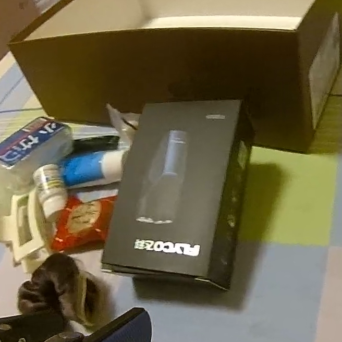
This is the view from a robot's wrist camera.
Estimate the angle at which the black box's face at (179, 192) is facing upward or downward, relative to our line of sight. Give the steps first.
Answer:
Normal (right, down, forward): (-0.38, -0.45, -0.80)
Result: 26 degrees up
